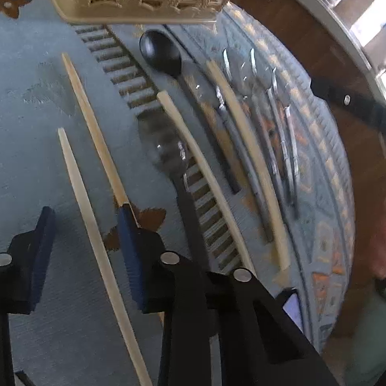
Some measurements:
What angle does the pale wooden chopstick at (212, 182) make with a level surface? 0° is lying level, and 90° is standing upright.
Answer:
1 degree.
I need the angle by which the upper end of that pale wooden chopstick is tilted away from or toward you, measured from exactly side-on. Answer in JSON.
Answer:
{"direction": "toward", "degrees": 9}
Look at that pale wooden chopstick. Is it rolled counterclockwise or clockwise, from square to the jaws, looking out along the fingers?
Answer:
CCW.
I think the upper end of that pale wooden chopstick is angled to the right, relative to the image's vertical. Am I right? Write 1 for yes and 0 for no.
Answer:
0
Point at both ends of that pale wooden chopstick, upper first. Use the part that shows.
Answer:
(160, 91) and (252, 277)
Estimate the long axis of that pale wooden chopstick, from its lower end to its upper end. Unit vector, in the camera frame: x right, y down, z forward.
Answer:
x=-0.47, y=-0.88, z=-0.13
